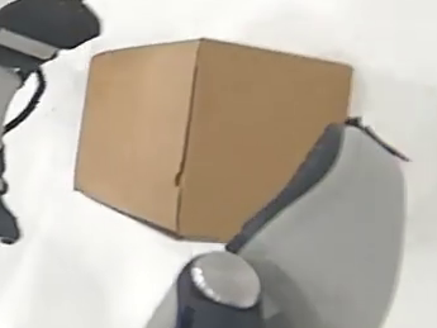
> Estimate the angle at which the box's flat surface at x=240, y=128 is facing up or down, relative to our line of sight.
2 degrees down
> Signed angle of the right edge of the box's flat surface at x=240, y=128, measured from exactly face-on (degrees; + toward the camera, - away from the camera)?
-29
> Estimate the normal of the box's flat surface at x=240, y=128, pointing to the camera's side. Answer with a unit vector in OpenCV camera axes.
x=0.46, y=0.08, z=-0.88
